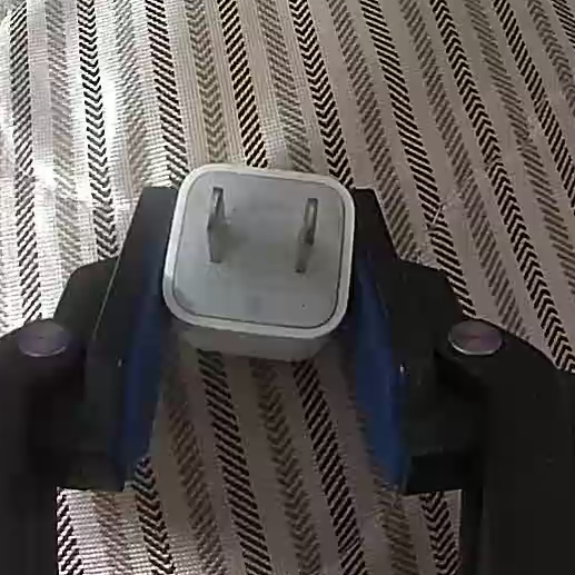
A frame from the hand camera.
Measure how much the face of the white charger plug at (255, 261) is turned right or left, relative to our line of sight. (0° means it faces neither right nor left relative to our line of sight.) Right by 3 deg
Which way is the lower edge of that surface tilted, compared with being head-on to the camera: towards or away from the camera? Towards
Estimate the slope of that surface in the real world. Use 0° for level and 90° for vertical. 3 deg
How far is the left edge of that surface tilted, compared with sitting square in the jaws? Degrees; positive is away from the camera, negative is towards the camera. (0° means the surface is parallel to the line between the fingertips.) -2
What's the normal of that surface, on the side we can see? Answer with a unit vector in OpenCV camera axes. x=0.10, y=-0.16, z=-0.98
